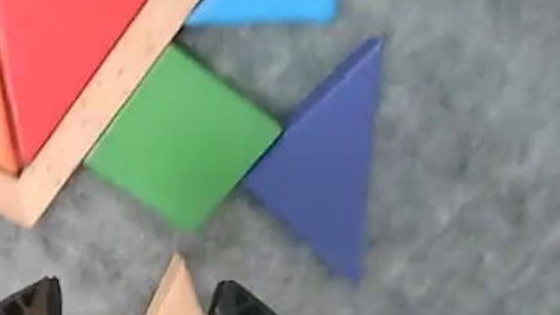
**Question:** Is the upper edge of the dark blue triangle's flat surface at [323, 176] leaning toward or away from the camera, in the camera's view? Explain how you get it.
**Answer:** Normal (right, down, forward): (0.39, 0.32, -0.86)
Result: toward

